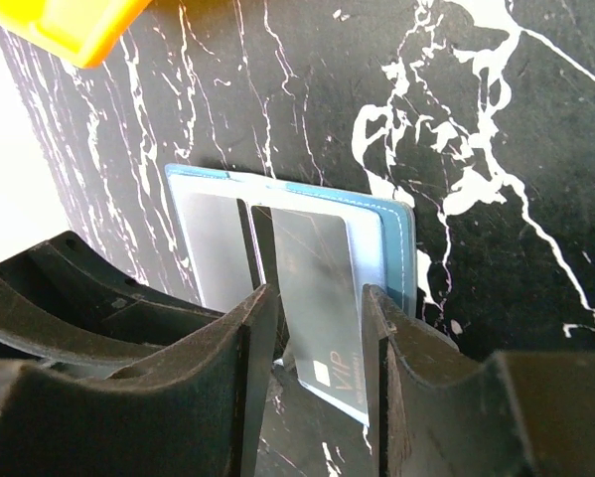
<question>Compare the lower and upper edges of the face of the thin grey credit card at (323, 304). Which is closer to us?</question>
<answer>Upper.</answer>
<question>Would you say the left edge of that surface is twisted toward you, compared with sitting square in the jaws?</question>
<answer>No.</answer>
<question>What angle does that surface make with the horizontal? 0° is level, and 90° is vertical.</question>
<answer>4°.</answer>
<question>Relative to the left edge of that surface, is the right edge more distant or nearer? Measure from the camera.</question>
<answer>Nearer.</answer>
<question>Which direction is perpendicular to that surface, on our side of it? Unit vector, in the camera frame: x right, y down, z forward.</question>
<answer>[-0.73, 0.35, -0.59]</answer>
